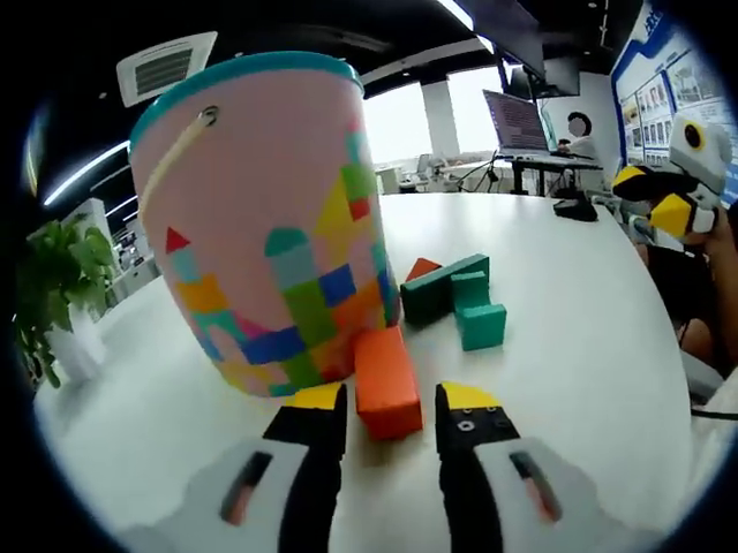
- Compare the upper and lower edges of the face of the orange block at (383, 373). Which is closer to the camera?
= Lower.
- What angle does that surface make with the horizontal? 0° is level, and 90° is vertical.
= 1 deg.
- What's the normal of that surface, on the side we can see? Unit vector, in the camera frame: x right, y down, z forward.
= [-0.21, -0.88, -0.43]
